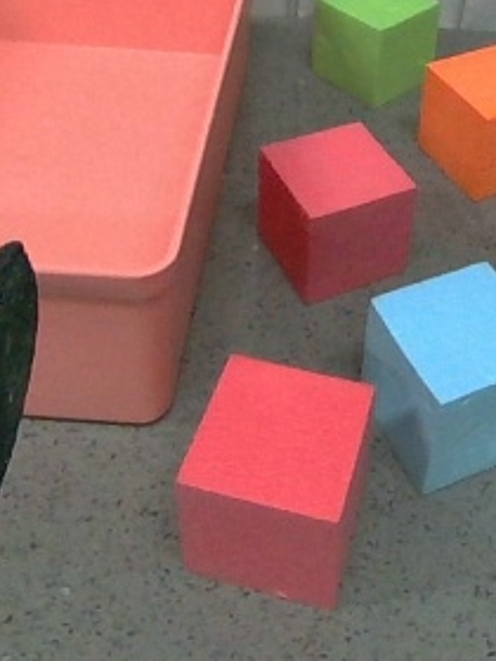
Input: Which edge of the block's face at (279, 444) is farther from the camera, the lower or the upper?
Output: Upper.
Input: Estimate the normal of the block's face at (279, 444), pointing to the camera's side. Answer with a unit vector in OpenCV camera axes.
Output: x=-0.01, y=-0.65, z=-0.76
